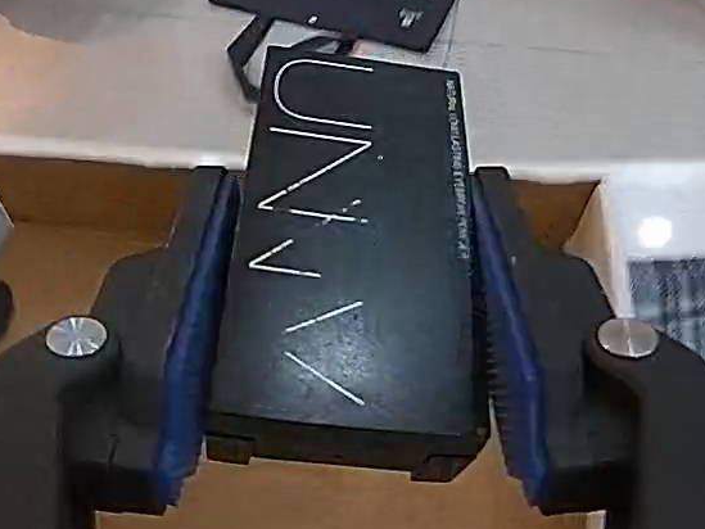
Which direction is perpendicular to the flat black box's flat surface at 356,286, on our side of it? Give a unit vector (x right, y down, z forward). [0.12, -0.52, -0.85]
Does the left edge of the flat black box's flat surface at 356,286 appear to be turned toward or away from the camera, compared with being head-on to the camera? toward the camera
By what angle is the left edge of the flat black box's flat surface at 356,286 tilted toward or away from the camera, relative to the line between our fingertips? 6 degrees toward the camera
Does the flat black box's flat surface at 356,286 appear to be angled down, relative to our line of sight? no
